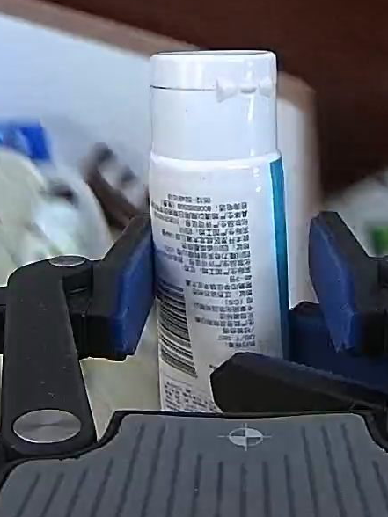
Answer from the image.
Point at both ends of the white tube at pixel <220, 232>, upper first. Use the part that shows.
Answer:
<220, 50> and <221, 412>
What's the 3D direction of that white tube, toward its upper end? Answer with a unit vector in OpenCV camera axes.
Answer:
[-0.01, -0.97, -0.25]
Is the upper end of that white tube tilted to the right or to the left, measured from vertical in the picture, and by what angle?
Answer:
0°
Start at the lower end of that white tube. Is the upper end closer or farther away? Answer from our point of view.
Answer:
Closer
